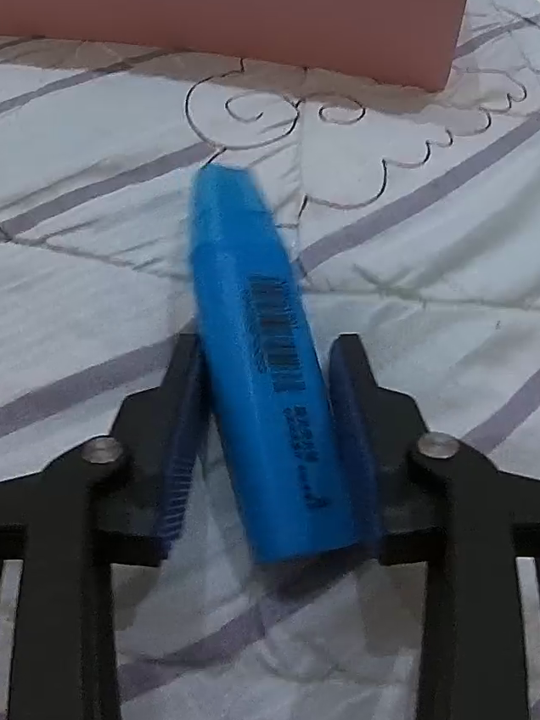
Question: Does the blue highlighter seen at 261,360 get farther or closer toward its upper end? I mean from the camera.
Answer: Farther

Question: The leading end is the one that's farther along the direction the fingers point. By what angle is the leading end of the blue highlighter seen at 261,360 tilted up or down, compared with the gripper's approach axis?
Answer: Up by 38 degrees

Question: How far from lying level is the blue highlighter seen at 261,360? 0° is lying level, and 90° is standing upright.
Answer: 6 degrees

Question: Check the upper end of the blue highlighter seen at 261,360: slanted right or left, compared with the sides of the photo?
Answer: Left

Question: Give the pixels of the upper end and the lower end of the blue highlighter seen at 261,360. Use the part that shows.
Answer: 218,162 and 308,555

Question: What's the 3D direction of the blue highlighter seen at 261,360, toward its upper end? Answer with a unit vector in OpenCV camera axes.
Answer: [-0.21, -0.91, 0.36]

